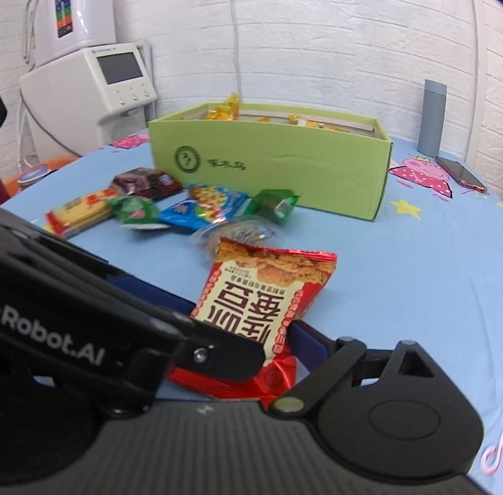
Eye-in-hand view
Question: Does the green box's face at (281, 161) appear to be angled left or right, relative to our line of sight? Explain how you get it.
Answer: Normal (right, down, forward): (-0.34, 0.55, -0.76)
Result: Left

